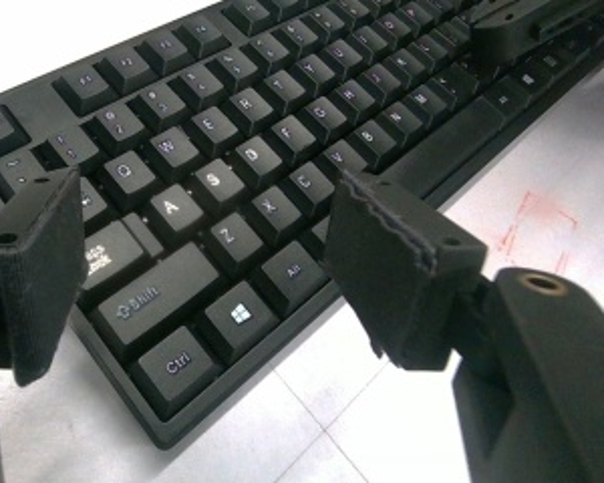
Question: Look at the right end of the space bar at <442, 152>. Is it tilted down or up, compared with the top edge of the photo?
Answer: Up.

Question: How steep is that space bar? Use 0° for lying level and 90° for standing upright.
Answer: 1 degree.

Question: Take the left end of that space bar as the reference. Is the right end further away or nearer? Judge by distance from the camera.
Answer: Further away.

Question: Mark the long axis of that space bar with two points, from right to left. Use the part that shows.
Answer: <496, 109> and <394, 189>

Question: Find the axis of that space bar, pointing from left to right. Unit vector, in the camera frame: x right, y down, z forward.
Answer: (0.64, -0.51, 0.57)

